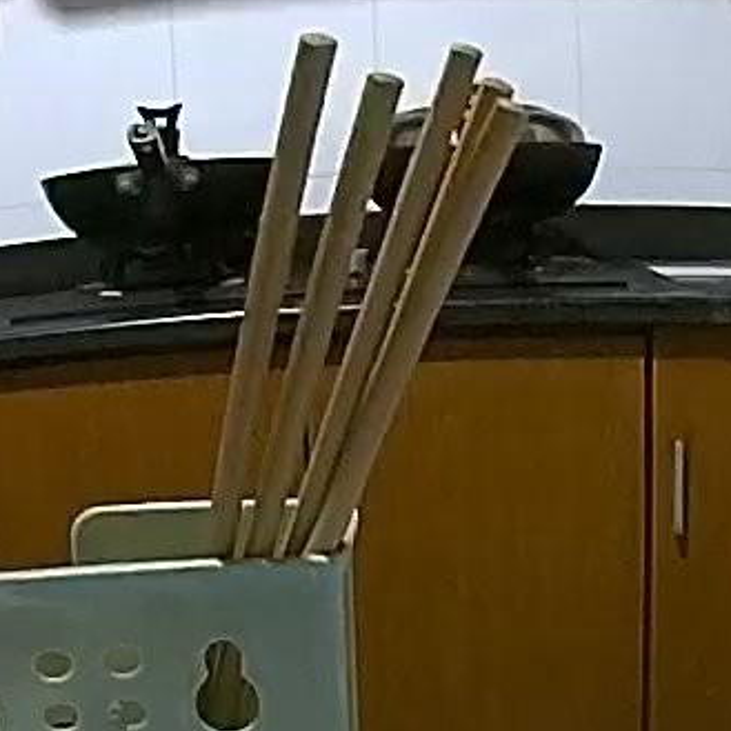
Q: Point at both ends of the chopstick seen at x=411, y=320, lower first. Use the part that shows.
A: x=314, y=556 and x=511, y=88
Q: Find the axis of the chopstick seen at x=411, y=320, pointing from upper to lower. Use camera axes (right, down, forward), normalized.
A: [-0.33, 0.84, 0.44]
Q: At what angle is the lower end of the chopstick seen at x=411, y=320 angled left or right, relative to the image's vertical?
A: left by 23 deg
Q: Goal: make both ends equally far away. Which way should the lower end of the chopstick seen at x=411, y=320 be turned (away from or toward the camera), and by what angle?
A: turn it toward the camera by 24 deg
